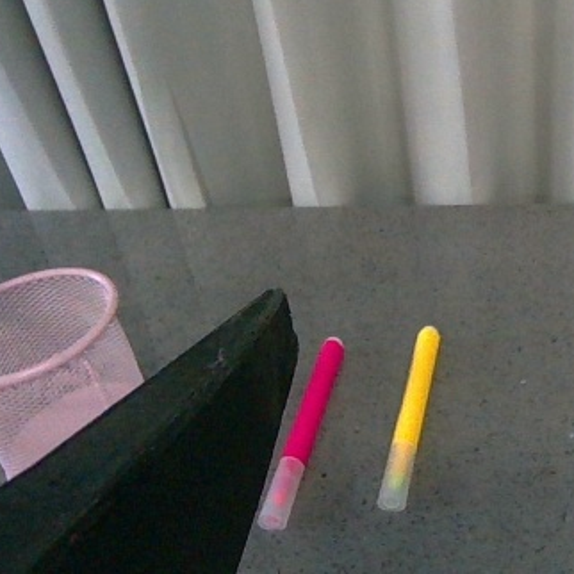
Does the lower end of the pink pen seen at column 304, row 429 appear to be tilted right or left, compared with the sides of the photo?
Left.
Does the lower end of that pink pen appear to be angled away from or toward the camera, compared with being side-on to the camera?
Toward the camera.
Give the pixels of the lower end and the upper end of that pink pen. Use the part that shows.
column 269, row 529 and column 336, row 338
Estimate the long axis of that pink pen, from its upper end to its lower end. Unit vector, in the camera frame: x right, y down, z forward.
[-0.29, 0.65, -0.70]
